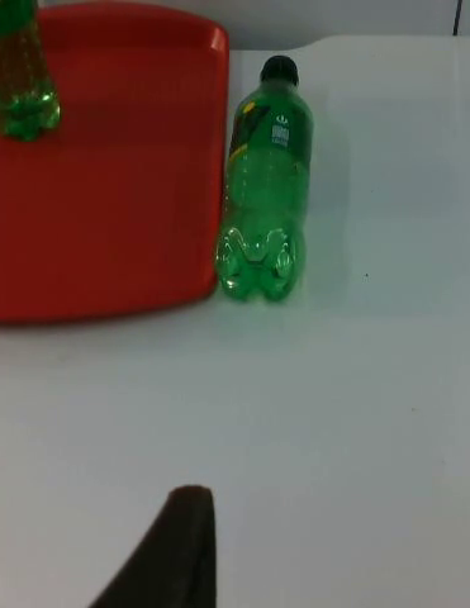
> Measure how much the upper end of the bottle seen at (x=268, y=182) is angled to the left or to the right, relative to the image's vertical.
5 degrees right
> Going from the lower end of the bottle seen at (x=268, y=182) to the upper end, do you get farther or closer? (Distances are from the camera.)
farther
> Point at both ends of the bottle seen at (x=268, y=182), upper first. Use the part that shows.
(x=280, y=55) and (x=257, y=300)
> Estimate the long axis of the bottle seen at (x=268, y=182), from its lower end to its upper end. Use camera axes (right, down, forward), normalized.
(0.09, -0.81, 0.57)
